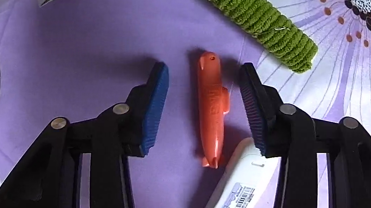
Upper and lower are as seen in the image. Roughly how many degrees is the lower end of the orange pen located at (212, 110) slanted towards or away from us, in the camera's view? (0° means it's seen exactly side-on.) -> Away by 6°
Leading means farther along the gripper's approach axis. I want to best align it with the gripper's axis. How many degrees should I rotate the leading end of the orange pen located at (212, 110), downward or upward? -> Turn it down by 55°
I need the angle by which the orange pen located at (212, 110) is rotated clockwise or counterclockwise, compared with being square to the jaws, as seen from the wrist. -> CCW by 2°
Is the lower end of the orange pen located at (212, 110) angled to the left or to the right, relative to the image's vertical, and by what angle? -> Right by 2°
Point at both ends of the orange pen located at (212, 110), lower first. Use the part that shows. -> (213, 168) and (209, 51)
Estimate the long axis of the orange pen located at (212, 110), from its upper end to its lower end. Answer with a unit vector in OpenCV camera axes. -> (0.02, 1.00, 0.06)
